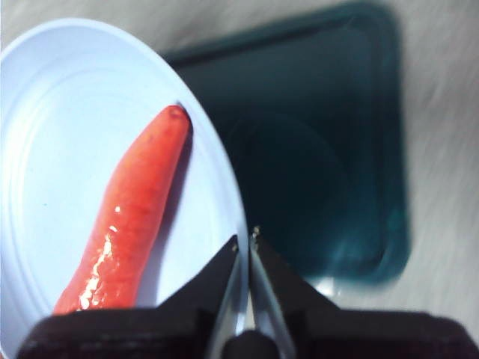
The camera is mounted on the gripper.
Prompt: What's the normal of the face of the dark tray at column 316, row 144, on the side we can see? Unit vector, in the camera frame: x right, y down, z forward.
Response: (-0.41, 0.00, -0.91)

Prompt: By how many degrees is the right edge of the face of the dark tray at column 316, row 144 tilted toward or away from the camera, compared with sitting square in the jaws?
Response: 24° toward.

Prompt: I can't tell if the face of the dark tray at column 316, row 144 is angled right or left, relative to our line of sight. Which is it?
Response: Left.

